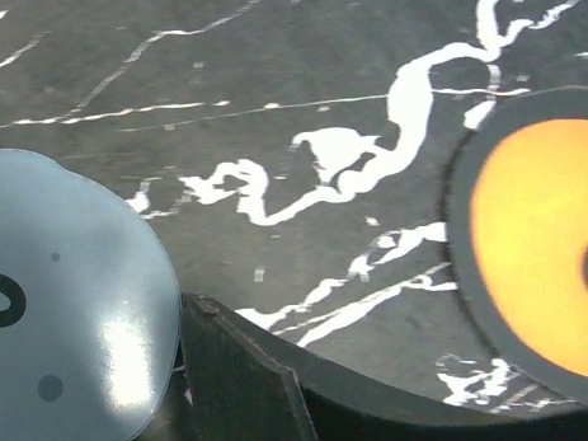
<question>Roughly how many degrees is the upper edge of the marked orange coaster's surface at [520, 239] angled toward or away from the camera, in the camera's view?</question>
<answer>8 deg away from the camera</answer>
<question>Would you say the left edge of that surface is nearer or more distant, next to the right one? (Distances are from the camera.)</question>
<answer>nearer</answer>
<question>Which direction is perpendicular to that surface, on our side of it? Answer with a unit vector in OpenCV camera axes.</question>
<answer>x=0.41, y=-0.14, z=-0.90</answer>
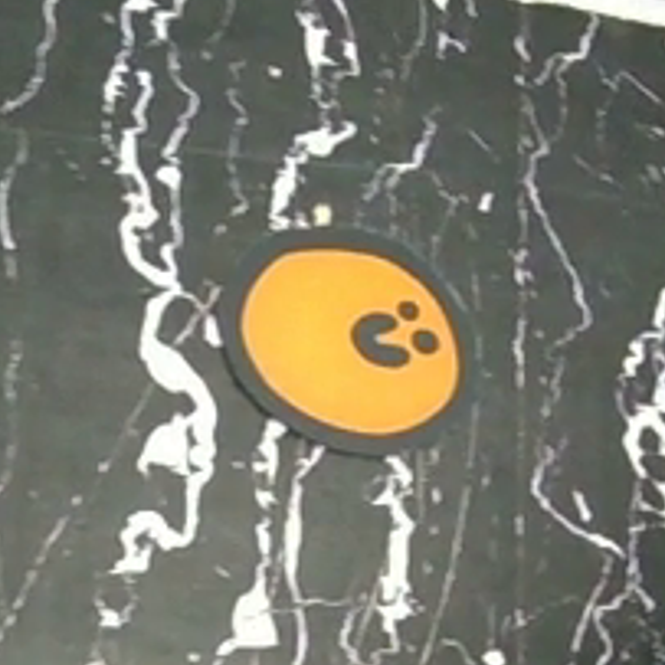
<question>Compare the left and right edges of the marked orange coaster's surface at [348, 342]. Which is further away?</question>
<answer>the right edge</answer>
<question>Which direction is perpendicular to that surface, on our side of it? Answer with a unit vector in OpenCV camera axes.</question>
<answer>x=0.32, y=-0.44, z=-0.84</answer>
